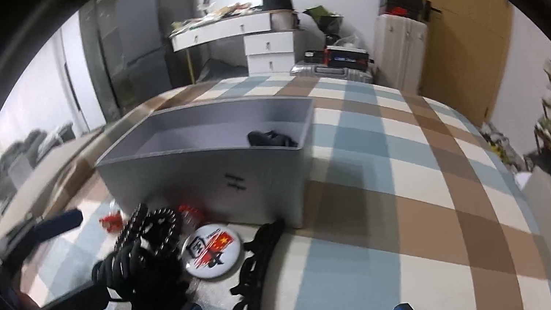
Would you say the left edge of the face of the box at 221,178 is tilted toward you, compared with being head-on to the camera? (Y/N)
N

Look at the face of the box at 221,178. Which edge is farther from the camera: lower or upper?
the lower edge

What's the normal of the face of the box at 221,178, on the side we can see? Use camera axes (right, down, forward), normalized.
(-0.23, 0.48, -0.85)

